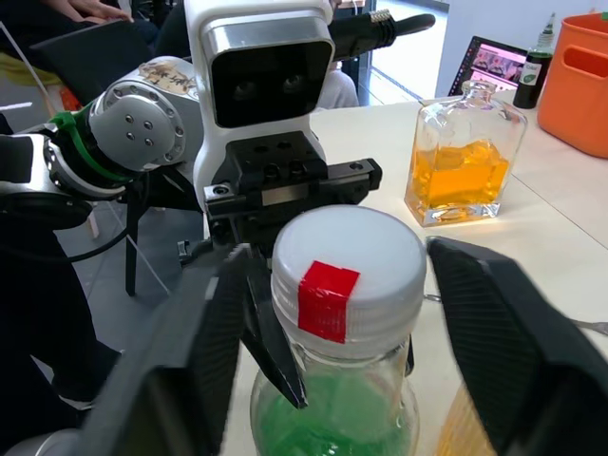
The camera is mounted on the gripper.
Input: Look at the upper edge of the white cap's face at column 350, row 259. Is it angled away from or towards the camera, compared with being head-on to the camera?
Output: Away from the camera.
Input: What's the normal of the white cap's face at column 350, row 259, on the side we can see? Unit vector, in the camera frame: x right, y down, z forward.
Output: (0.02, -0.78, -0.63)
